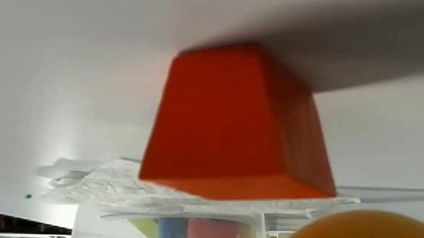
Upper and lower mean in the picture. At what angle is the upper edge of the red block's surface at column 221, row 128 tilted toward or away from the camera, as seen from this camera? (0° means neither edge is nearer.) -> Away by 21 degrees
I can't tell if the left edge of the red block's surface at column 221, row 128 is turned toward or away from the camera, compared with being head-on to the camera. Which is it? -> Away
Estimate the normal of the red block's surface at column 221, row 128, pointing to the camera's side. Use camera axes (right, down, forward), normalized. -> [-0.44, -0.34, -0.83]
